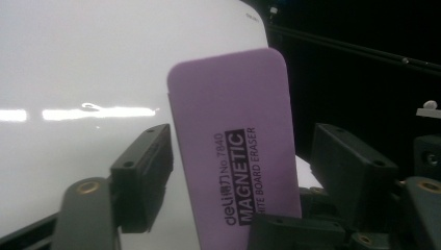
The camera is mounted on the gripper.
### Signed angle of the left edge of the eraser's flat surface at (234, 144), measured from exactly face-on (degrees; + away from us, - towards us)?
-7

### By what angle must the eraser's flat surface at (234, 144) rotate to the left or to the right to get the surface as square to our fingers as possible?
Turn it 4° left

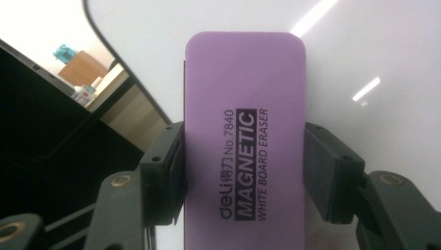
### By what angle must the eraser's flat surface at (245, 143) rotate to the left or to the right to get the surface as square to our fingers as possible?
Turn it 6° right

